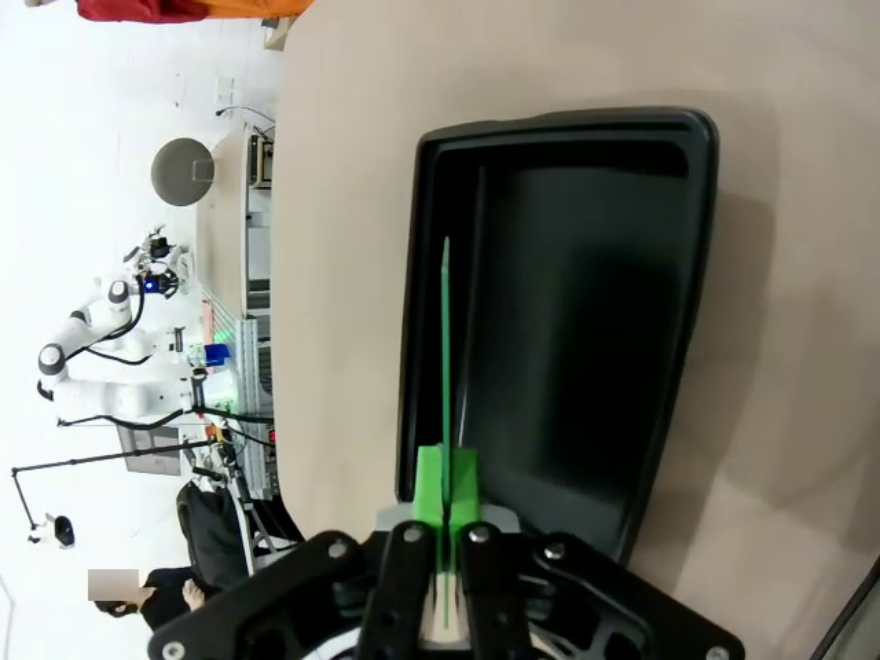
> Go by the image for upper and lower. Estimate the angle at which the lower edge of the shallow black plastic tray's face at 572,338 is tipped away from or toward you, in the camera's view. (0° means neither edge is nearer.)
6° away from me
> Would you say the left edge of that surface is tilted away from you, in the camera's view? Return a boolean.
true
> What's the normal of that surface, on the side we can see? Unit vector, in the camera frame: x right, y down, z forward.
[-0.83, 0.07, -0.56]
